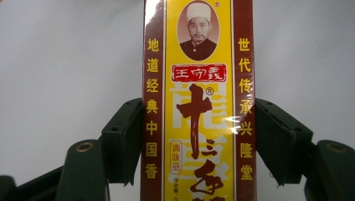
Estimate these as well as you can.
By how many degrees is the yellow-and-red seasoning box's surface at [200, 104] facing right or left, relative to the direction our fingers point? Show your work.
Normal (right, down, forward): [-0.05, -0.07, -1.00]
Fingers: [0.00, -0.30, 0.95]
Result: left by 3°
